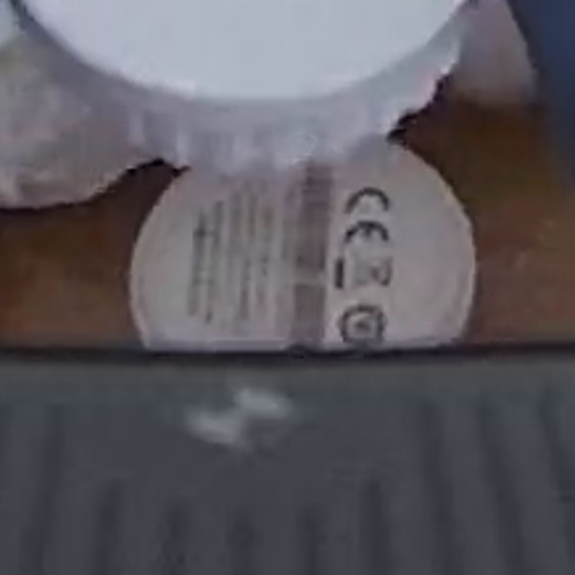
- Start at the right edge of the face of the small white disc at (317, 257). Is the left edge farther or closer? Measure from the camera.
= Farther
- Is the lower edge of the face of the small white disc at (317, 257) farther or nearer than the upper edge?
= Nearer
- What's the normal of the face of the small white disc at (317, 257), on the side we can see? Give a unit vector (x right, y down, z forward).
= [-0.16, -0.36, -0.92]
